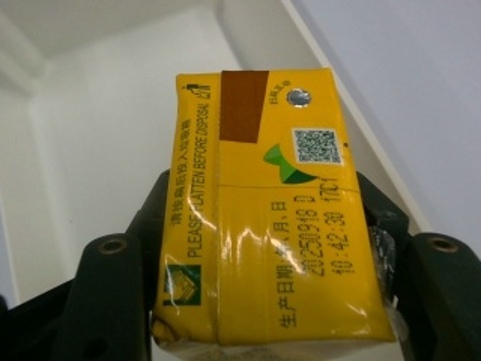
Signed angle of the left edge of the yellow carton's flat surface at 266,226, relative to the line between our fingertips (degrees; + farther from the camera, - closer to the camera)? 3
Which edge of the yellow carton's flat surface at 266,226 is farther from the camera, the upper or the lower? Upper.
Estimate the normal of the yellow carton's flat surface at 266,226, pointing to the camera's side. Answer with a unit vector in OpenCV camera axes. x=-0.04, y=-0.44, z=-0.90
